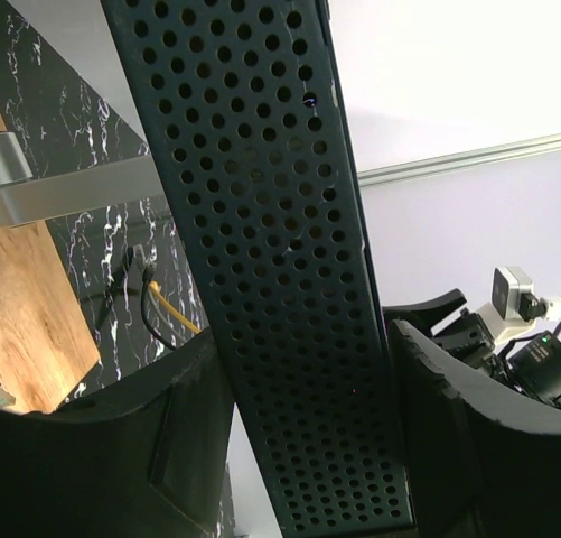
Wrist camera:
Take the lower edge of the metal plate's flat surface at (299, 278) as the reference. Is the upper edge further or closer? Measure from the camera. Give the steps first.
Normal (right, down, forward): [-0.11, 0.37, -0.92]
Result: closer
